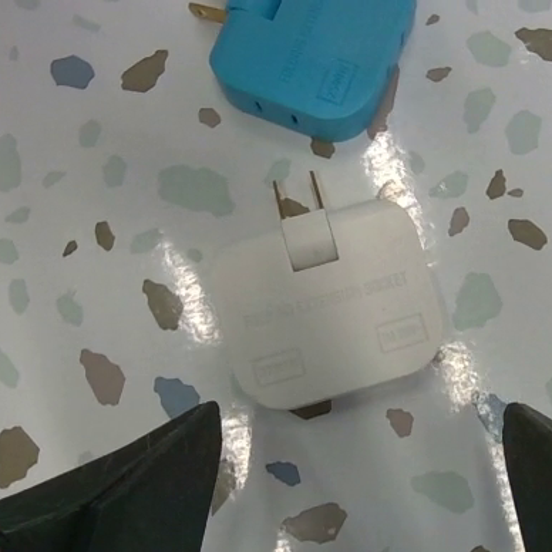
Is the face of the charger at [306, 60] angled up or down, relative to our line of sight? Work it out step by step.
Normal (right, down, forward): [-0.16, -0.21, -0.96]
Result: Up.
